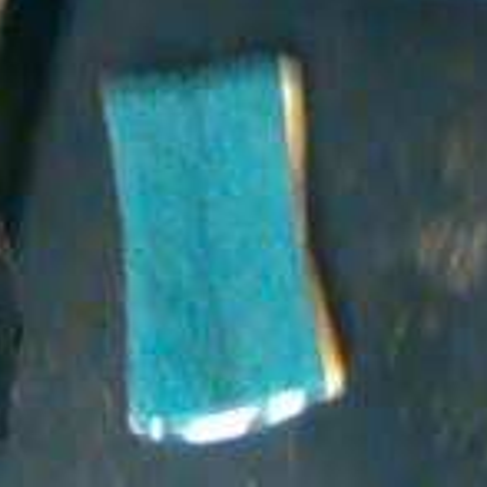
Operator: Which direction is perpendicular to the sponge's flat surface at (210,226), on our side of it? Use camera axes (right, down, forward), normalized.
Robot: x=-0.12, y=-0.06, z=-0.99
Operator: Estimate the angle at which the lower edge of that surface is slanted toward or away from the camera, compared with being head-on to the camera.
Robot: 4° toward
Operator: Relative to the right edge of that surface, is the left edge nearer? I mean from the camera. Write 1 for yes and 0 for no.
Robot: 0
